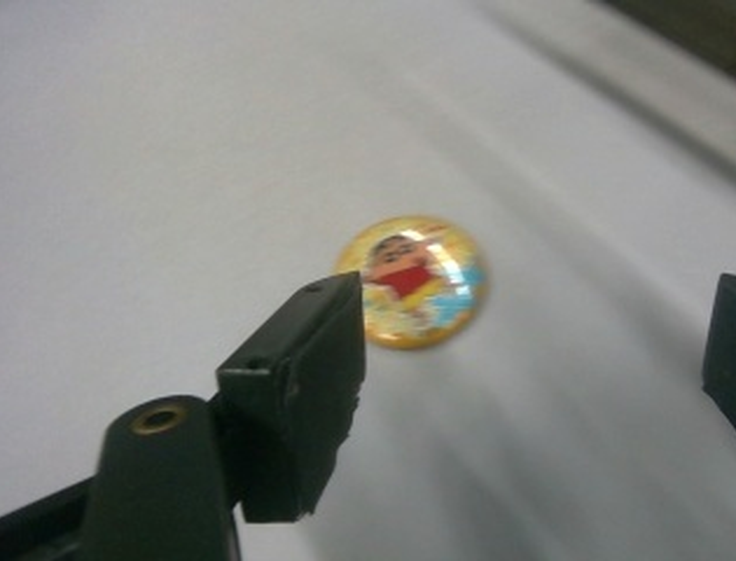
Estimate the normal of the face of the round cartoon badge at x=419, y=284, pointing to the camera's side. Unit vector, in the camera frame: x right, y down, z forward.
[-0.15, -0.49, -0.86]
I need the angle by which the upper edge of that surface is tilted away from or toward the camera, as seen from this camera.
29 degrees away
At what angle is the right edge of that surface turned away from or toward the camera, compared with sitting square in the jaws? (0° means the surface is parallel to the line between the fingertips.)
2 degrees away
